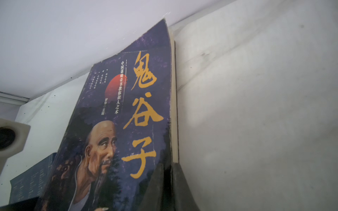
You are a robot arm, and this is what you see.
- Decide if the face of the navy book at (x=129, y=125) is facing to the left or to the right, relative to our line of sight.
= to the left
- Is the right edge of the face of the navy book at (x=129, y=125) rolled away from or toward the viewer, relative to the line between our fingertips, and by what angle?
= toward the viewer by 25 deg
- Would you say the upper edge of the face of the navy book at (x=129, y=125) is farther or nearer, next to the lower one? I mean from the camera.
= farther
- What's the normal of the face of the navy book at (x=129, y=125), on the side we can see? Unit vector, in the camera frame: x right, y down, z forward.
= x=-0.41, y=-0.32, z=-0.86
